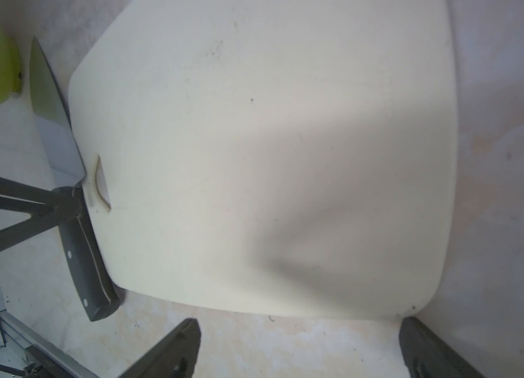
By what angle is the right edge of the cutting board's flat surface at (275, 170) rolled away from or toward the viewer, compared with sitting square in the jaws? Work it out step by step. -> Normal (right, down, forward): [-0.57, 0.14, -0.81]
Line between the fingertips: [0.98, 0.01, -0.18]
Result: 25° toward the viewer
